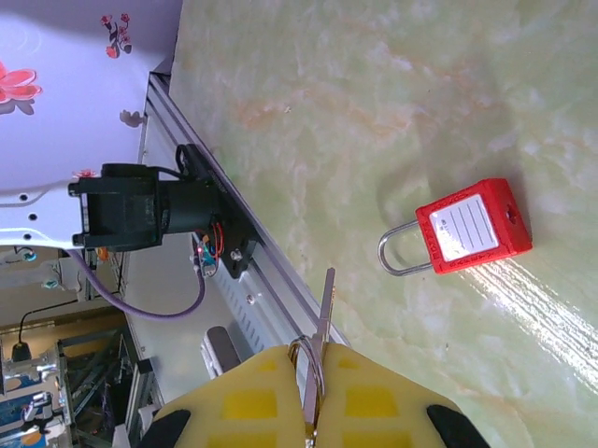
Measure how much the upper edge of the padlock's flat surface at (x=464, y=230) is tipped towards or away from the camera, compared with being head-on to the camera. 5° towards.
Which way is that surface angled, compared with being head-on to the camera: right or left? Left.
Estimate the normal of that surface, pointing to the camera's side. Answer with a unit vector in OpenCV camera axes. [-0.78, 0.06, -0.62]
